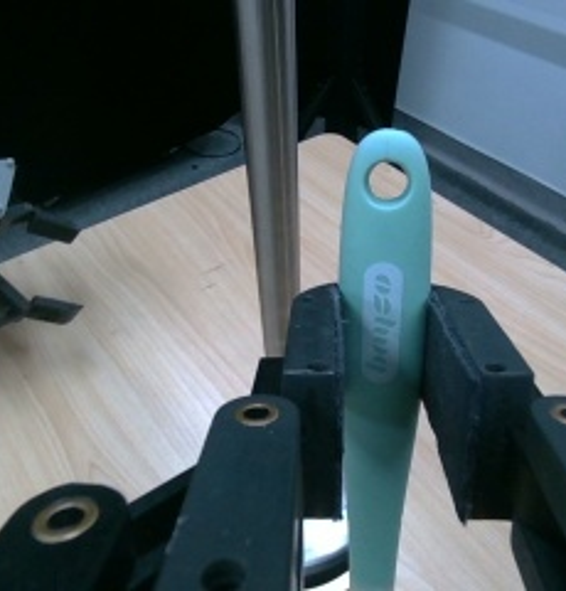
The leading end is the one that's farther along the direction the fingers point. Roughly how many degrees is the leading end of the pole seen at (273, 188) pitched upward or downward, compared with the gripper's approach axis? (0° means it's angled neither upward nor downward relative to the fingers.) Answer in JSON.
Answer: {"direction": "down", "degrees": 64}
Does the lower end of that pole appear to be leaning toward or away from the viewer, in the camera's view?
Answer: away
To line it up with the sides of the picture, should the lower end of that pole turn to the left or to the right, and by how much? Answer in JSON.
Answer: {"turn": "left", "degrees": 2}
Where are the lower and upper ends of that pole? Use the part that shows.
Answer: (280, 355) and (266, 0)
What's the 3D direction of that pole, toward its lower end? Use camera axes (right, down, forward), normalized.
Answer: (0.02, 0.73, 0.69)
